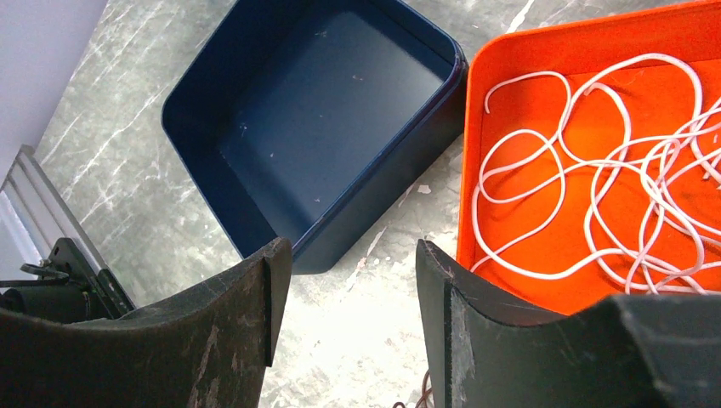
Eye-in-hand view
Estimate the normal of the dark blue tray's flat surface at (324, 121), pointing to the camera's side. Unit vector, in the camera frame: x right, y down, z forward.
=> x=-0.45, y=-0.14, z=-0.88
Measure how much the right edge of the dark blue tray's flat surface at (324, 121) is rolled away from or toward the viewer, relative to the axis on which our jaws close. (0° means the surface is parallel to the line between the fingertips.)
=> Toward by 25 degrees.
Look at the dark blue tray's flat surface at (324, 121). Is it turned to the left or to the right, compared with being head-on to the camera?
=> Left.
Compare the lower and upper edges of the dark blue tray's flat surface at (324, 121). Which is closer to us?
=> Lower.
